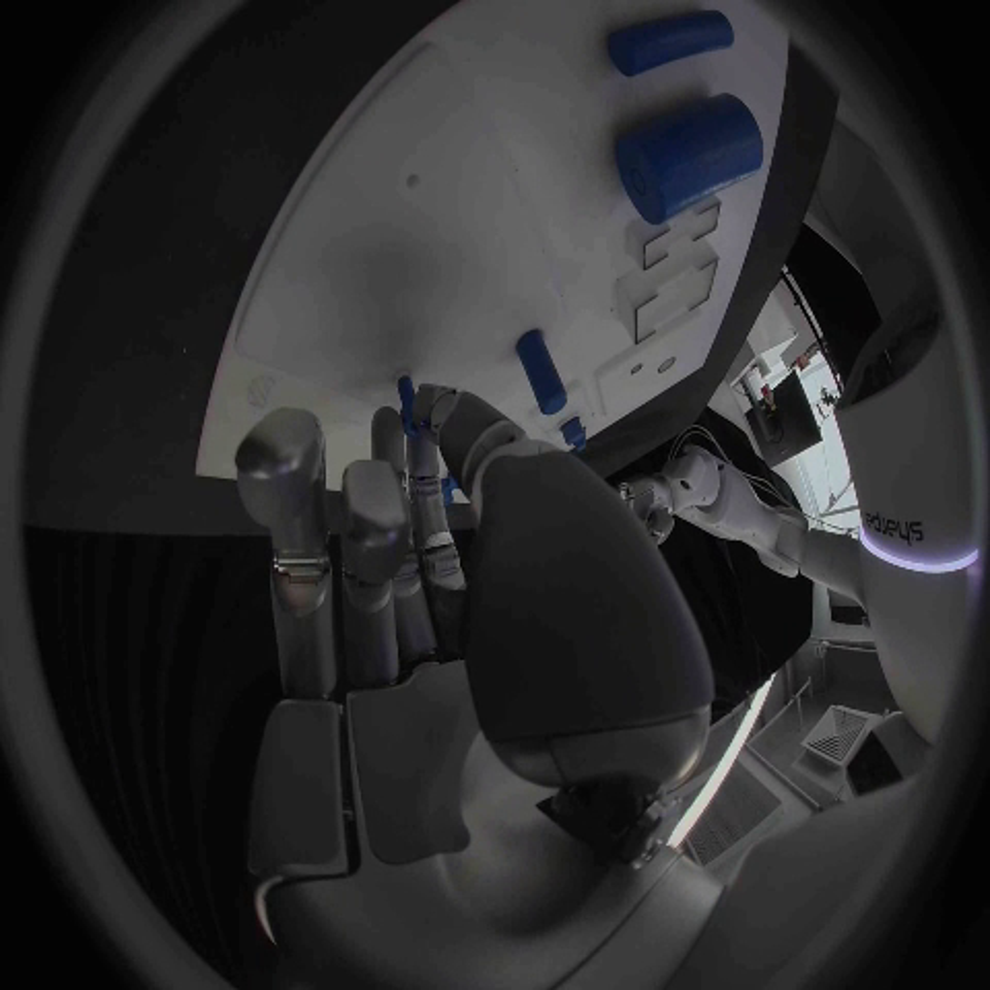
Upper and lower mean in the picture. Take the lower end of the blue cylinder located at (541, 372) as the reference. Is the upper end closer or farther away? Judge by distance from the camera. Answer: farther away
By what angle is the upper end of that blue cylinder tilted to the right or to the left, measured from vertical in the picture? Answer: to the left by 23°
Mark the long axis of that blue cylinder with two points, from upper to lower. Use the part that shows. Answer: (525, 334) and (557, 411)
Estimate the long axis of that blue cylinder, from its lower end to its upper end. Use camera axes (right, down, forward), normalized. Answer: (-0.36, -0.92, 0.18)
